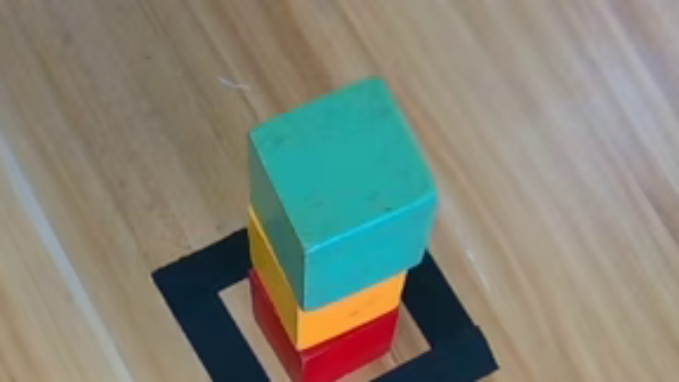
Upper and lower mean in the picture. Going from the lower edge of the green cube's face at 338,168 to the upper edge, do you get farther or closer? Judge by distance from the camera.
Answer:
Farther.
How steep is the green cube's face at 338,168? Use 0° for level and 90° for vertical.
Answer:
2 degrees.
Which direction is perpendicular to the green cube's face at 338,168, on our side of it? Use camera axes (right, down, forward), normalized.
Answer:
x=0.04, y=-0.47, z=-0.88
